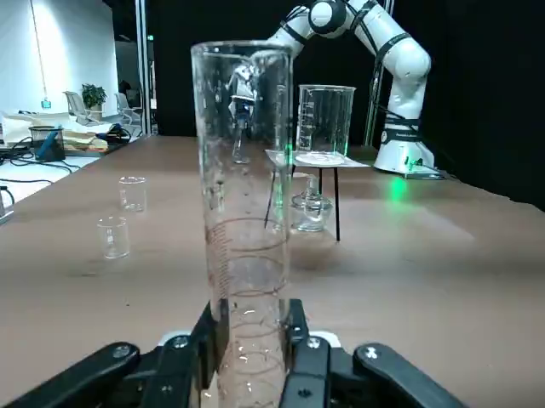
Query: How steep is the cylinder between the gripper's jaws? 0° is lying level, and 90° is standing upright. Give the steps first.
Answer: Ends: upper <237, 41>; lower <256, 407>
Axis, lower to upper (right, down, forward): [-0.03, -0.97, -0.26]
Up: [0.06, -0.95, -0.31]
Result: 84°
